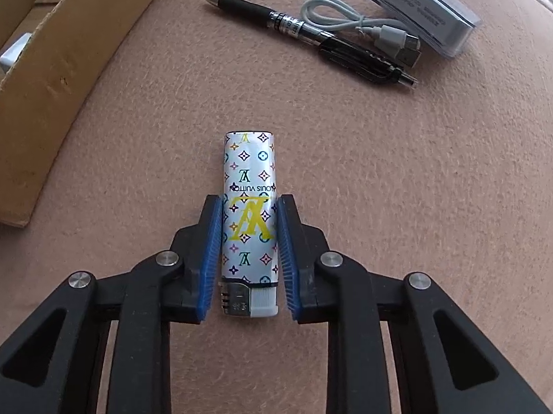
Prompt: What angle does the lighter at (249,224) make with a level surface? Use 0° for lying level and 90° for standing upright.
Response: 2°

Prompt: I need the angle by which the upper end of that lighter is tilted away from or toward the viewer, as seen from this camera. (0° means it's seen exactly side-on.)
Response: 6° away from the viewer

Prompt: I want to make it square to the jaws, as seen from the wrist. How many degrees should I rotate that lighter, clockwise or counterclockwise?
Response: Turn it 1° clockwise

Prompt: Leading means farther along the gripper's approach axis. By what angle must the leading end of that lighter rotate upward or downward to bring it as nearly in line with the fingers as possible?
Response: Turn it 51° downward

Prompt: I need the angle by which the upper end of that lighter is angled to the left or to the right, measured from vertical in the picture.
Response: 1° to the left

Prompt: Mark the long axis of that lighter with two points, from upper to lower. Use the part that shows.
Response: (248,131) and (250,316)

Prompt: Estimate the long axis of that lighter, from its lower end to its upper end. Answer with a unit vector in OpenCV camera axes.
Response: (-0.04, -0.99, 0.15)

